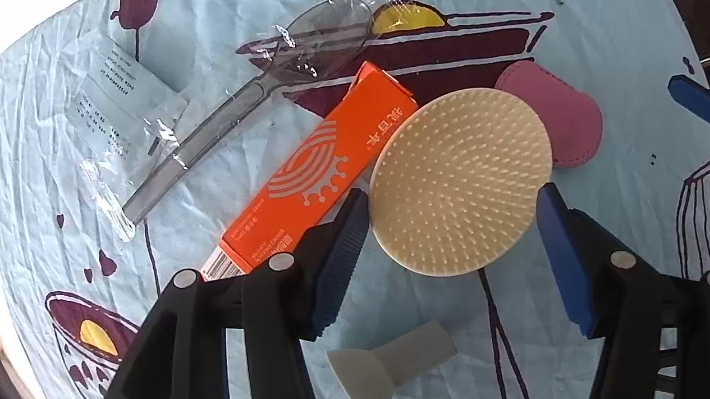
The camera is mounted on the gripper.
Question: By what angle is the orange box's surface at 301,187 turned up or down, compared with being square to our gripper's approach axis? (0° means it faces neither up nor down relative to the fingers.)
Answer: 34° up.

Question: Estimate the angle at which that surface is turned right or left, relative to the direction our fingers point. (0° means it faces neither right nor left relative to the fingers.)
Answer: 18° right.

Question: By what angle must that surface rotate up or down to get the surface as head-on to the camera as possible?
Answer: Turn it 6° down.

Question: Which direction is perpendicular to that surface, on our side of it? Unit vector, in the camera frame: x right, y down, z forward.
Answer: [0.00, -0.06, -1.00]

